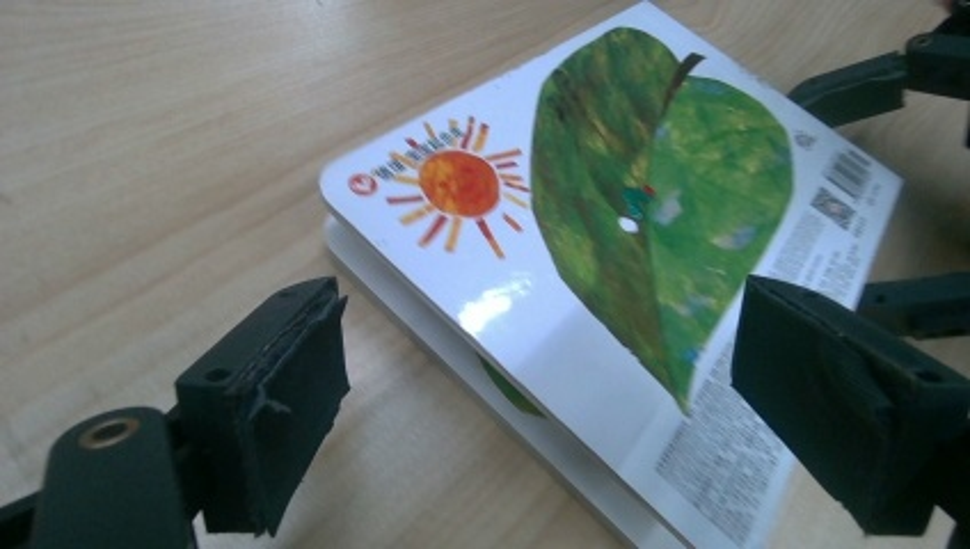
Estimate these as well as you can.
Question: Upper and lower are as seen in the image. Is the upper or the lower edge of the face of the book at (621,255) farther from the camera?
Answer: upper

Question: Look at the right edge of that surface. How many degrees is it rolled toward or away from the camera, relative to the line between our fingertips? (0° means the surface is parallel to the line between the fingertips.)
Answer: 13 degrees away

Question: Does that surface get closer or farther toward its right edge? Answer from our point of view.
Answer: farther

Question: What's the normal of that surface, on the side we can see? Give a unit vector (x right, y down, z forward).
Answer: (0.23, -0.47, -0.85)

